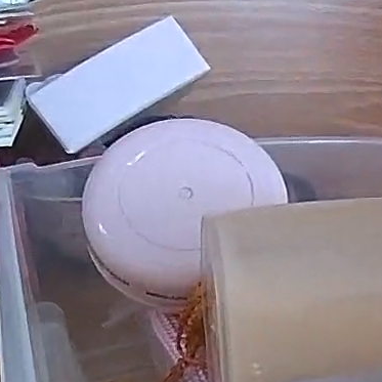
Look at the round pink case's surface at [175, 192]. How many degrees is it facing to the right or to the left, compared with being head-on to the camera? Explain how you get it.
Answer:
Normal (right, down, forward): x=0.08, y=-0.44, z=-0.89
Result: 4 degrees right
